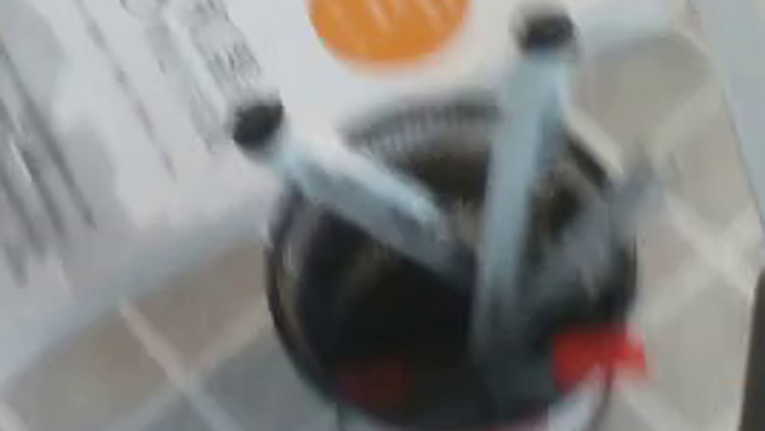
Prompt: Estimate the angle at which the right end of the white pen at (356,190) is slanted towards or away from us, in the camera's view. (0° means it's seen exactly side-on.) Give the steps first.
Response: Ends: right (478,266); left (236,116)
Axis, left to right (right, down, forward): x=0.63, y=0.38, z=0.68
Result: Away from us by 42 degrees

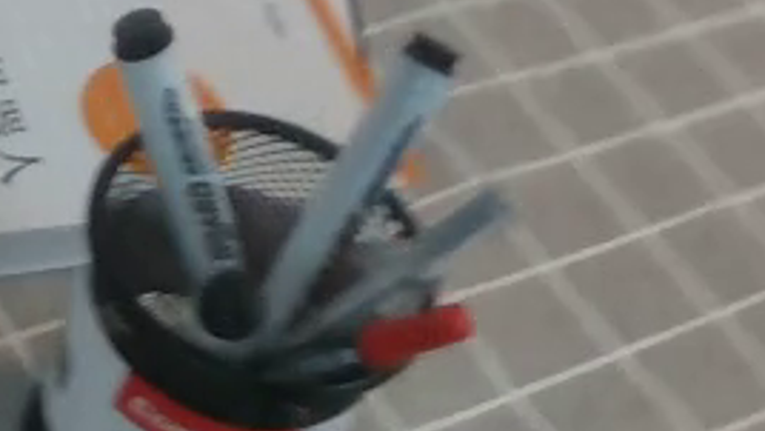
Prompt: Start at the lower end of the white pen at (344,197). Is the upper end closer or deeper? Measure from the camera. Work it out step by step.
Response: Ends: upper (443,44); lower (249,342)
Axis, lower to upper (right, down, forward): x=0.53, y=-0.83, z=-0.15
Result: Closer

